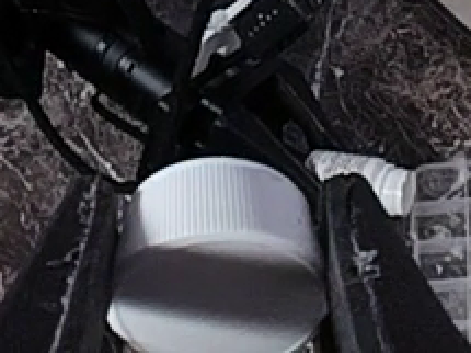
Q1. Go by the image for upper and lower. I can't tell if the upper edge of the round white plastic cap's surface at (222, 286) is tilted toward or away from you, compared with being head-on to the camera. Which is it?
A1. toward me

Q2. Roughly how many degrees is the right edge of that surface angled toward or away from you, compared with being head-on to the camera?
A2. away from me by 3 degrees

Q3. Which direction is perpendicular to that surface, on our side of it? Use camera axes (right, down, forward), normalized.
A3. [0.05, 0.65, -0.76]

